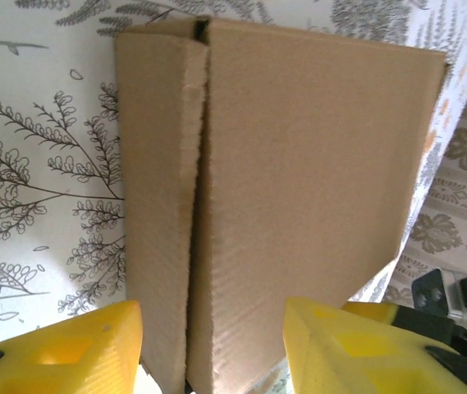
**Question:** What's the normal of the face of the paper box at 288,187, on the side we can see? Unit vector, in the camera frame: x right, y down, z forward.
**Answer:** (0.72, 0.26, -0.65)

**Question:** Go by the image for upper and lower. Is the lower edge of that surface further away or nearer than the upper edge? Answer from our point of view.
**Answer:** Further away.

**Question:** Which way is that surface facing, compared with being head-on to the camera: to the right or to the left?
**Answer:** Right.

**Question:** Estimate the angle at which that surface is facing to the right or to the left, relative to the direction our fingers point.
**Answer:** 42 degrees right.

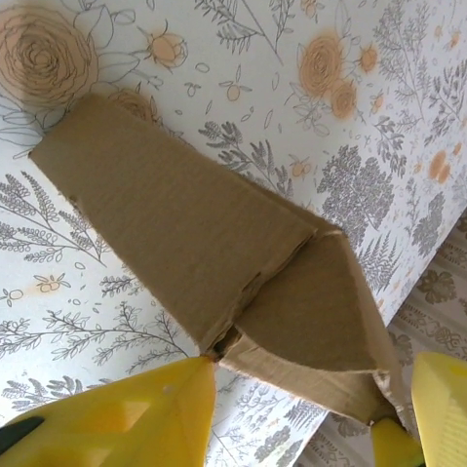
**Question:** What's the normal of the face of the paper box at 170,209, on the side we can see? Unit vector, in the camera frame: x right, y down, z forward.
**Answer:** (-0.48, -0.47, -0.74)

